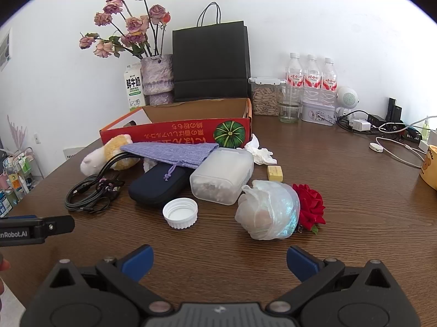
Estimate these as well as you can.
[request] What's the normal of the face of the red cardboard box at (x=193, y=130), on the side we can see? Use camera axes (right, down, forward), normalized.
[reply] [-0.10, 0.48, -0.87]
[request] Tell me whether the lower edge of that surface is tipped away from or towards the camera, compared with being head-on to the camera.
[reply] Away from the camera.
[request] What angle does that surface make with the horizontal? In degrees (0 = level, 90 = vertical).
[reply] 89°.
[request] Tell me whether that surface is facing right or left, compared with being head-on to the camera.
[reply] Left.
